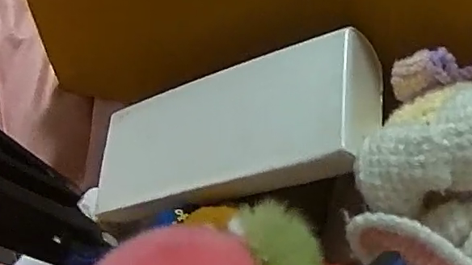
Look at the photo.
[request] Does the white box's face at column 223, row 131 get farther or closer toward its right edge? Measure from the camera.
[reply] Closer
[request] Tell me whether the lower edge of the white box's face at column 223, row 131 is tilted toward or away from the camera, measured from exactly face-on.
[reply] Toward
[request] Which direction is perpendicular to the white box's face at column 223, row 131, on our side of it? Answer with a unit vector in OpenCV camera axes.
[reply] x=-0.65, y=-0.39, z=-0.65
